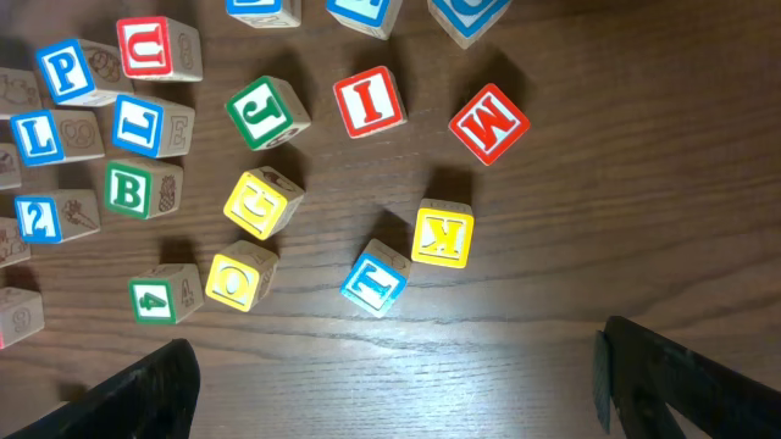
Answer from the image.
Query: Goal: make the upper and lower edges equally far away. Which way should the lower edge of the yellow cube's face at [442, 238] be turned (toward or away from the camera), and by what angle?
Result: turn it toward the camera by 14°
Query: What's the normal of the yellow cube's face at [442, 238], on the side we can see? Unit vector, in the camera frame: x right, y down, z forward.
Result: (-0.15, 0.20, -0.97)
